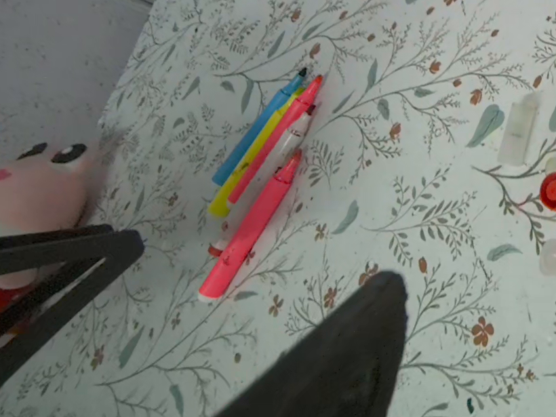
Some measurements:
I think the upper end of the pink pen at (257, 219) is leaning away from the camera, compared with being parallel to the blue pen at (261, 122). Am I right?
yep
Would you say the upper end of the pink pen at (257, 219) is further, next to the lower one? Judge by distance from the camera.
nope
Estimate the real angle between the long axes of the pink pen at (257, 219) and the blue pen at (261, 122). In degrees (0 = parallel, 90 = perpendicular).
13 deg
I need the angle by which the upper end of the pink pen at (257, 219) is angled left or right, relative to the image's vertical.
32 deg right
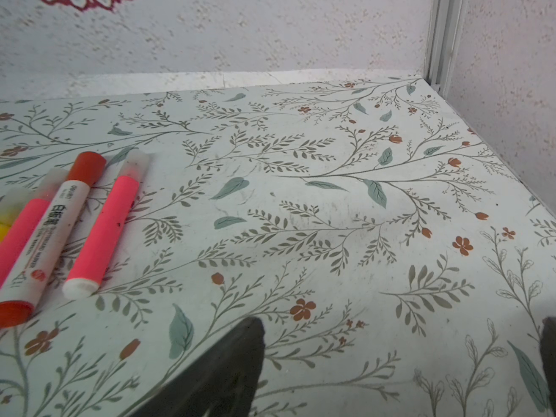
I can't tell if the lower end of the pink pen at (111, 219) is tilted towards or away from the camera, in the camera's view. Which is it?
towards the camera
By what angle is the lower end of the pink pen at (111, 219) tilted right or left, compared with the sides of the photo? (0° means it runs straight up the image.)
24 deg left
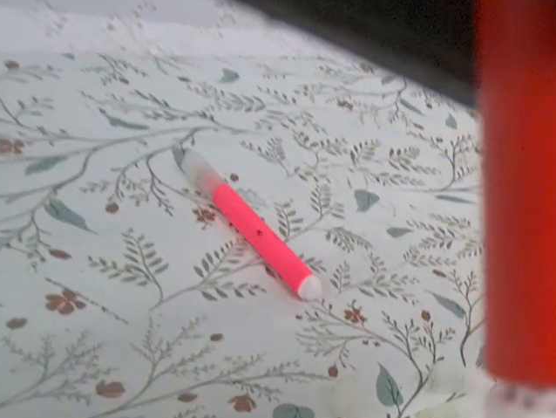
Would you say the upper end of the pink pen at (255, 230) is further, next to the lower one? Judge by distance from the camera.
yep
